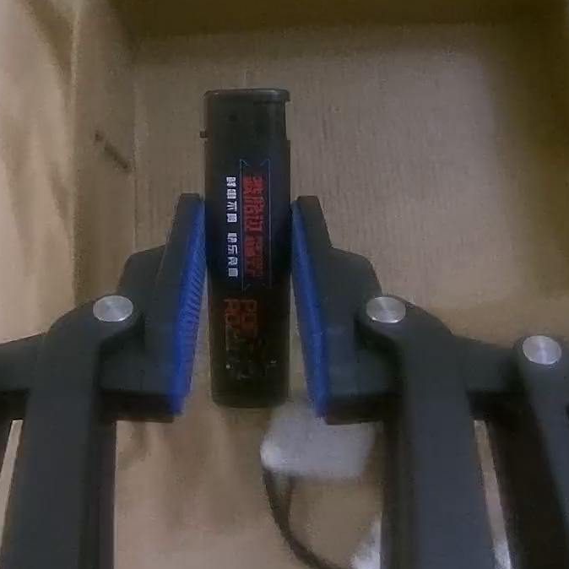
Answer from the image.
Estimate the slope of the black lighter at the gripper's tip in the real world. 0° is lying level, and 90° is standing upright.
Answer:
18°
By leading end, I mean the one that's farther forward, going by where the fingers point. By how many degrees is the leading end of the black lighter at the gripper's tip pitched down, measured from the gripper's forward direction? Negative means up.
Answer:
-68
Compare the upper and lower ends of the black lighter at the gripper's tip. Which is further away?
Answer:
the lower end
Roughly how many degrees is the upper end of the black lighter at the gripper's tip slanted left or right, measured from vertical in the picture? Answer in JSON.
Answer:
{"direction": "left", "degrees": 2}
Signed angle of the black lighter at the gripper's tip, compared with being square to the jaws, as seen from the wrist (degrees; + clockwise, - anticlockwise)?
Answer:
-3
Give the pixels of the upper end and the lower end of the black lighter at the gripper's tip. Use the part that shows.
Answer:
(241, 89) and (253, 406)
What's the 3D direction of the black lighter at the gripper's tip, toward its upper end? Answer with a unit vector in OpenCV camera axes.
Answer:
(-0.03, -0.96, -0.29)
